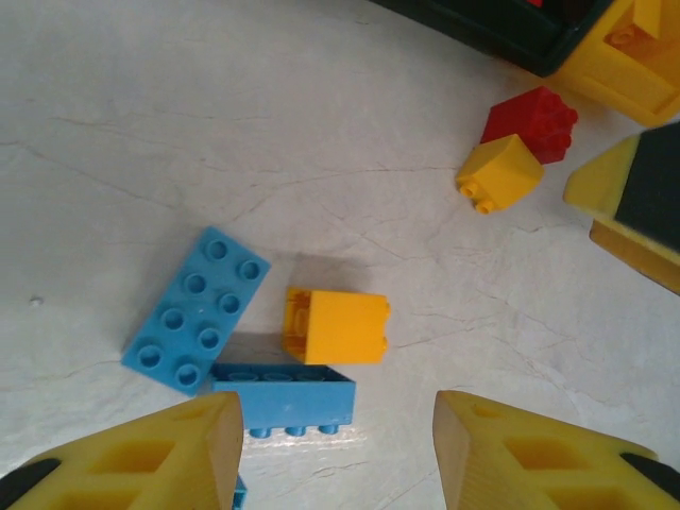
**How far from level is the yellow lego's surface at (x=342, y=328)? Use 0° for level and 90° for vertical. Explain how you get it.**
Normal (right, down, forward): x=0.45, y=-0.02, z=-0.89
Up: x=0.45, y=-0.01, z=-0.89
Result: 0°

